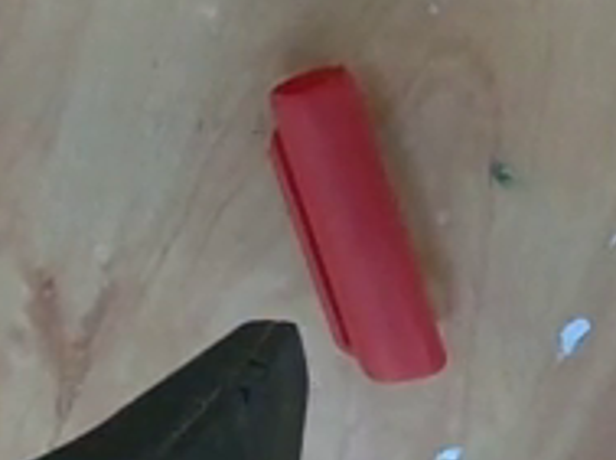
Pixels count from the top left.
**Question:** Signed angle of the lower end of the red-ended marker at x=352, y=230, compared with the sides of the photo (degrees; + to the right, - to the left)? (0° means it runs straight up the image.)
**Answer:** 19

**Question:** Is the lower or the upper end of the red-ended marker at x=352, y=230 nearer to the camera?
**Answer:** upper

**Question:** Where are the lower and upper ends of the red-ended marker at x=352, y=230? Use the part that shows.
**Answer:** x=405, y=384 and x=298, y=75

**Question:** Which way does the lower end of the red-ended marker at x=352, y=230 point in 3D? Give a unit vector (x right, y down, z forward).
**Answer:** [0.32, 0.91, 0.27]

